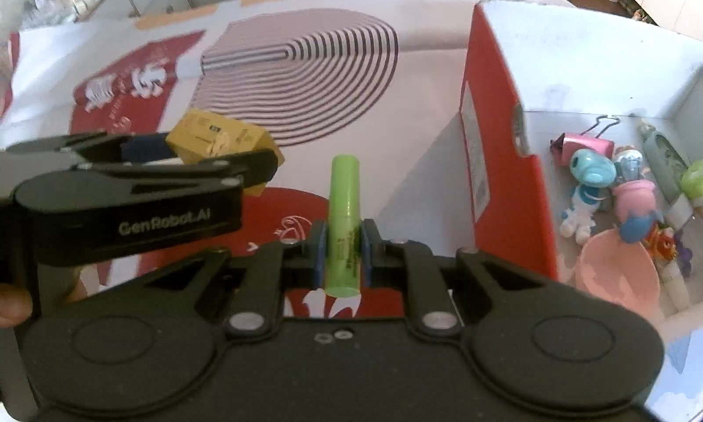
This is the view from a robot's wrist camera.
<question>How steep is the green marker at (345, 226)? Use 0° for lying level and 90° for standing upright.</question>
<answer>9°.</answer>
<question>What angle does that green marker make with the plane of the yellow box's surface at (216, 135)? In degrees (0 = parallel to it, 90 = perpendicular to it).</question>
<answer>11°.</answer>
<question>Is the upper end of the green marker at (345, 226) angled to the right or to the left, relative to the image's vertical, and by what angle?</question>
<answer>1° to the right.</answer>
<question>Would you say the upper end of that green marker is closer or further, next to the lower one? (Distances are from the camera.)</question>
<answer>Further.</answer>
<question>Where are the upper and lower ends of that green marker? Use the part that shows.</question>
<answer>(346, 155) and (343, 297)</answer>
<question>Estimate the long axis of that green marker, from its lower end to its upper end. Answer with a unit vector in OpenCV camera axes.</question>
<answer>x=0.01, y=-0.84, z=0.54</answer>
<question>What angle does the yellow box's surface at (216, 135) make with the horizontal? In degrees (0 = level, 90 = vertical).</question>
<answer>3°.</answer>
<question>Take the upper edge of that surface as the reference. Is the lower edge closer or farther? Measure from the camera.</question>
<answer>Closer.</answer>
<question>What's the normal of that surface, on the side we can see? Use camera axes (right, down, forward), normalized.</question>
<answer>x=-0.06, y=-0.37, z=-0.93</answer>
